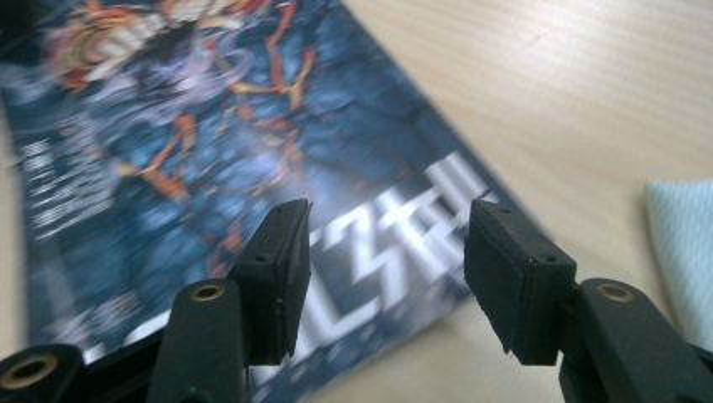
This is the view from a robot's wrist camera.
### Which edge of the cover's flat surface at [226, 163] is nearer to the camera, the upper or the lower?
The lower edge.

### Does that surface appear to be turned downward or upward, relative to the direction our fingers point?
Up.

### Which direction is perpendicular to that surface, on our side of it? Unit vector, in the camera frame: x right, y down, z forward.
[-0.06, -0.42, -0.91]

